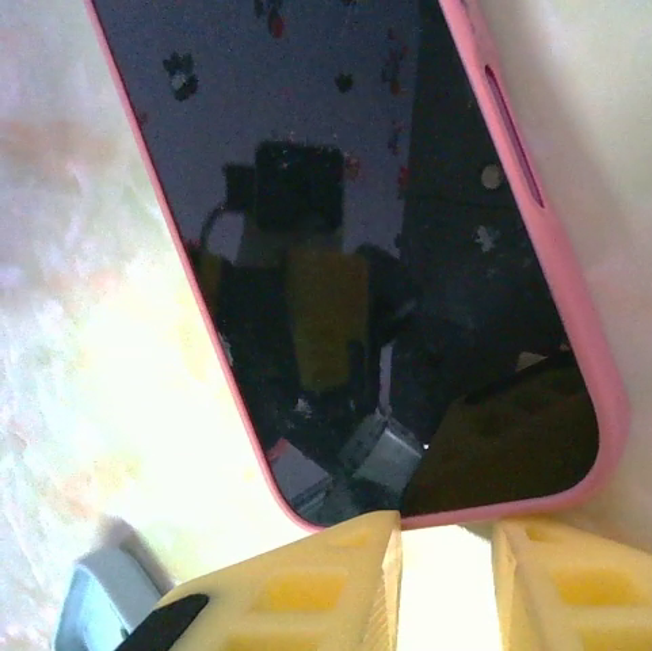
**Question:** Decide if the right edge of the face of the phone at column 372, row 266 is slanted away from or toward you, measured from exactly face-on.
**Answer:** toward

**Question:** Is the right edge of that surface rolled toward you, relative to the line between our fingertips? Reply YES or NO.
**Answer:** YES

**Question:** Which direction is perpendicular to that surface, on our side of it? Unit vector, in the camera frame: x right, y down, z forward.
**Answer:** (-0.65, 0.19, -0.74)

